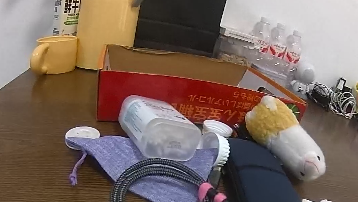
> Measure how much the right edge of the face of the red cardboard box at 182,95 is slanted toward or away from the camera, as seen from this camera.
15 degrees away.
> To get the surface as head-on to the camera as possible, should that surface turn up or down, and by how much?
Turn it 25 degrees up.
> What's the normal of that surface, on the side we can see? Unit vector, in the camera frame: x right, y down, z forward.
(0.22, 0.42, -0.88)
